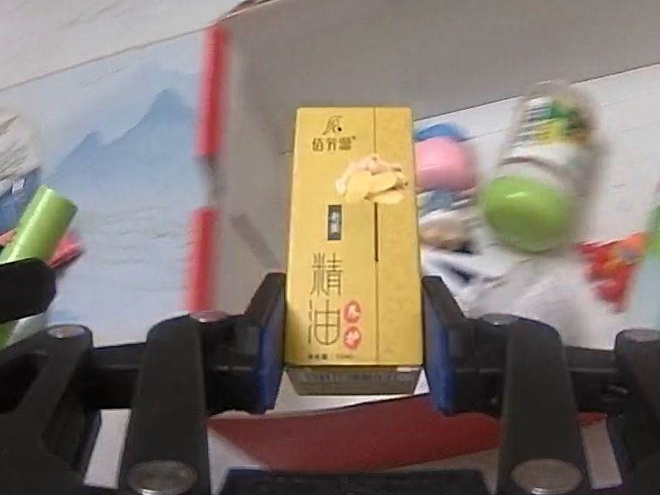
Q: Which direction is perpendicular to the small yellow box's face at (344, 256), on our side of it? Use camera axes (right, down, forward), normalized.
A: [-0.07, -0.40, -0.91]
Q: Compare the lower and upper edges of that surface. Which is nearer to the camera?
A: Lower.
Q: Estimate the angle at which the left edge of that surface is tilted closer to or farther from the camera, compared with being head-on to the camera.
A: 3° farther.
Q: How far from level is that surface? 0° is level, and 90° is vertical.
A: 14°.
